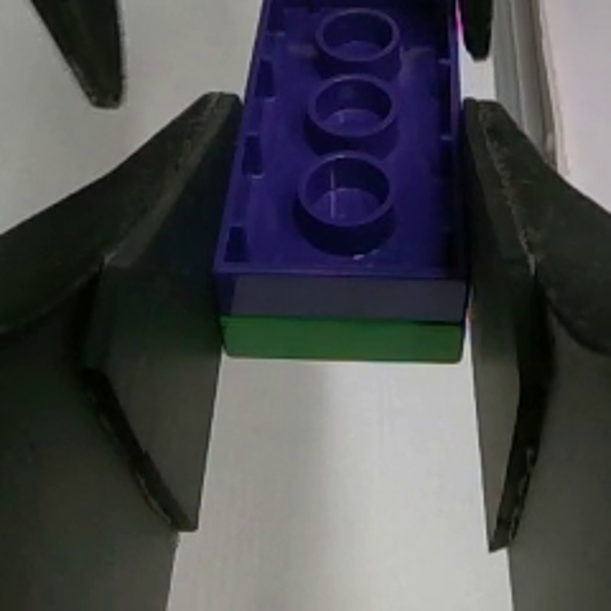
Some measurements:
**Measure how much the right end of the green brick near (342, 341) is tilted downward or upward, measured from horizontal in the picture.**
downward by 2°

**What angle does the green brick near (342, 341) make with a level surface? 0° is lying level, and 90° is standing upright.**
29°

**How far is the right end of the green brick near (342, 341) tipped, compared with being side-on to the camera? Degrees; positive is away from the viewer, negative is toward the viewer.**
-3

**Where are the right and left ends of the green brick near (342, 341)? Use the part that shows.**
(462, 344) and (221, 337)

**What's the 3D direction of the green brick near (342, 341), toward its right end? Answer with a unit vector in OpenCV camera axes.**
(1.00, 0.04, -0.08)

